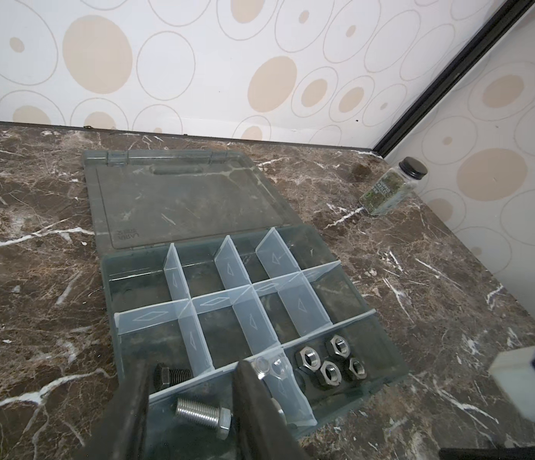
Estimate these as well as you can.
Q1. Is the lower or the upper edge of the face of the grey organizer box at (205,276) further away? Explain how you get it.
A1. Normal (right, down, forward): (0.45, -0.60, -0.66)
Result: upper

